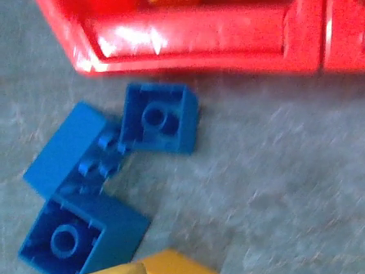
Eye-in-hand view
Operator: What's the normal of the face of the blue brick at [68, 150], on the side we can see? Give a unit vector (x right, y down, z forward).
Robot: [-0.39, -0.17, -0.91]
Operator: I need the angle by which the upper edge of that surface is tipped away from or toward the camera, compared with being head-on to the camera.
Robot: 10° away
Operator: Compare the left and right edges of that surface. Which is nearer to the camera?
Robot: right
